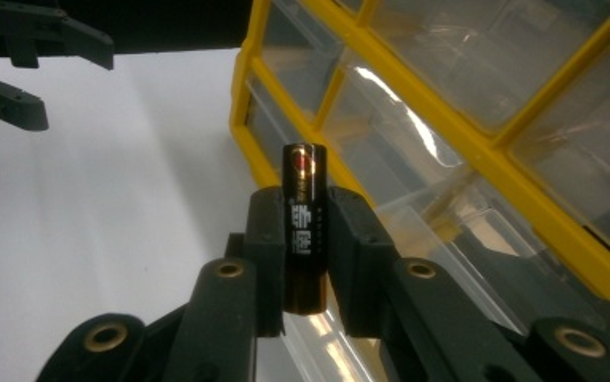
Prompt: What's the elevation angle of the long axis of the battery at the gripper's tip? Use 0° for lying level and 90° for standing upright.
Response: 32°

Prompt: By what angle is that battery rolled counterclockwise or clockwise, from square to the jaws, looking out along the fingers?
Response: 0°

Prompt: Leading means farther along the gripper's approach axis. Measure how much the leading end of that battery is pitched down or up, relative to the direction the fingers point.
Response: up by 66°

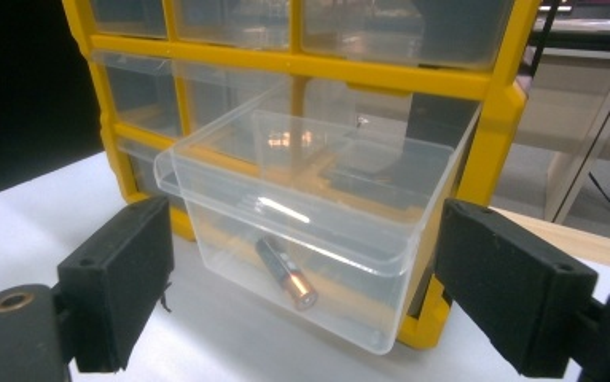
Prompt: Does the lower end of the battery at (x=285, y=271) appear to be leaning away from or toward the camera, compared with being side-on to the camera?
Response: away

